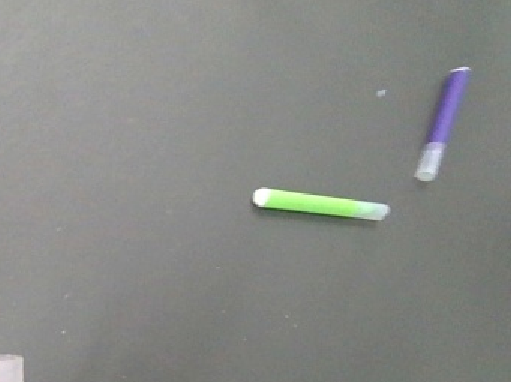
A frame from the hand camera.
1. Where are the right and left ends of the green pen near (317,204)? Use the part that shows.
(388,213) and (252,197)
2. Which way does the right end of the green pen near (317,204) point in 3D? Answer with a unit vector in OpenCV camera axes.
[0.83, 0.14, 0.54]
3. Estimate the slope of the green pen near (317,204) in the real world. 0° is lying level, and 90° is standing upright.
0°
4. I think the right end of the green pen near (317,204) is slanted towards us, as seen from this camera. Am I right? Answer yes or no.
no
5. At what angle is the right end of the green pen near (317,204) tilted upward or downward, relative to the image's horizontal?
7° down
